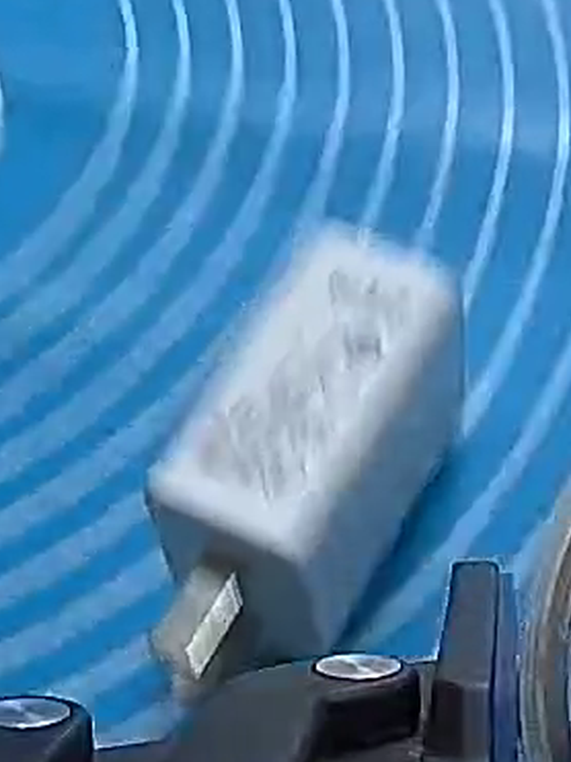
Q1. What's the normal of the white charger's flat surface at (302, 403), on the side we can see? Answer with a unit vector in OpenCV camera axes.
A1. x=-0.13, y=-0.58, z=-0.80

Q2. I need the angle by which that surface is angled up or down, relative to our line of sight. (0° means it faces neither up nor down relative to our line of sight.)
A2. up by 35°

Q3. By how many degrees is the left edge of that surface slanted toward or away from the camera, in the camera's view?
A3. away by 9°

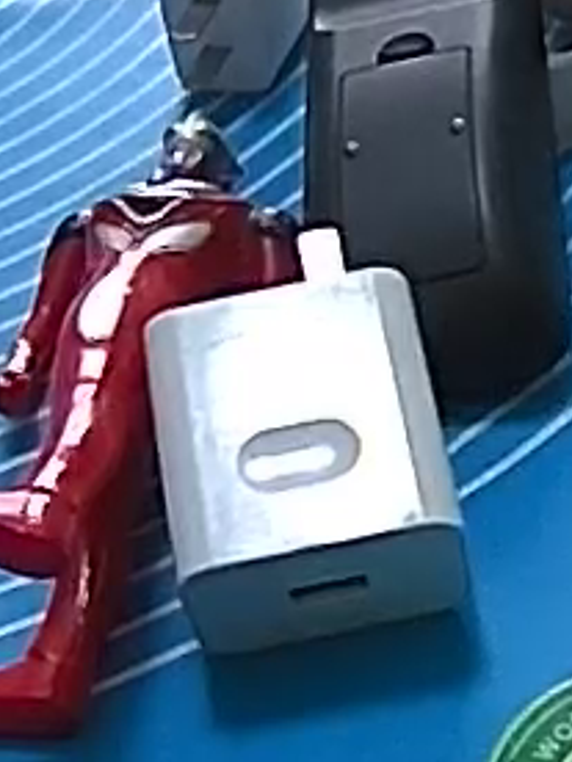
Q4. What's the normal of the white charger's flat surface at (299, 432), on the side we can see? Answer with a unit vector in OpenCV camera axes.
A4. x=-0.14, y=-0.56, z=-0.82

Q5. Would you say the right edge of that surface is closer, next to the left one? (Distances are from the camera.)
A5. yes

